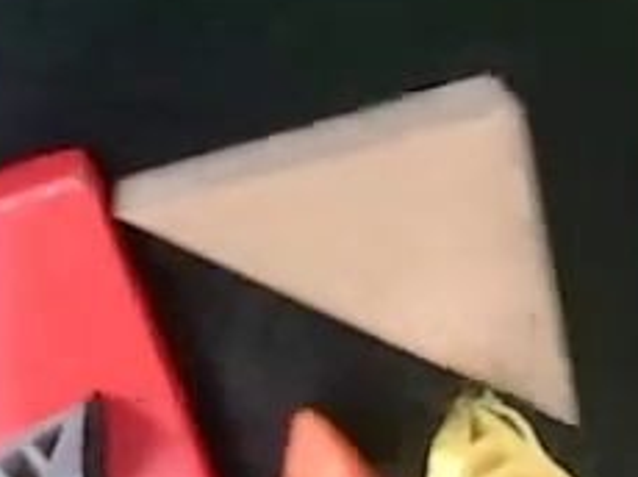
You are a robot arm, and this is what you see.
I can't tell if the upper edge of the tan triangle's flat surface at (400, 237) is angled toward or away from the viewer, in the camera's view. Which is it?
toward the viewer
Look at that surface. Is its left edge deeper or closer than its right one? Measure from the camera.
closer
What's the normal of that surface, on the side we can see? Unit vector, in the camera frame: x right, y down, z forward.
(0.15, 0.51, -0.85)
